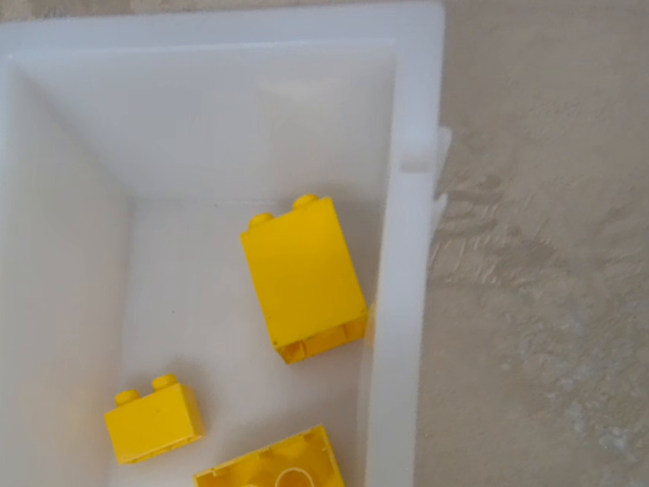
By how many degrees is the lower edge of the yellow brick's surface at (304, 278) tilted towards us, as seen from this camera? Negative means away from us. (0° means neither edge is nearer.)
16

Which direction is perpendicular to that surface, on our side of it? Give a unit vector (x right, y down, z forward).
(-0.08, -0.33, -0.94)

